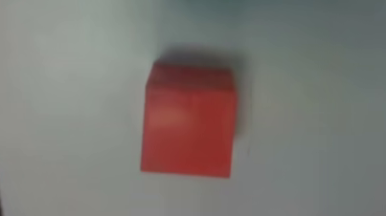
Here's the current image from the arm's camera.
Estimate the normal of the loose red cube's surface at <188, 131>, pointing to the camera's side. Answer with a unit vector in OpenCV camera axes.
x=0.02, y=0.34, z=-0.94
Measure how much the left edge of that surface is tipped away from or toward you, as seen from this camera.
Toward me by 1°
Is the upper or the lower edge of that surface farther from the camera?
The lower edge
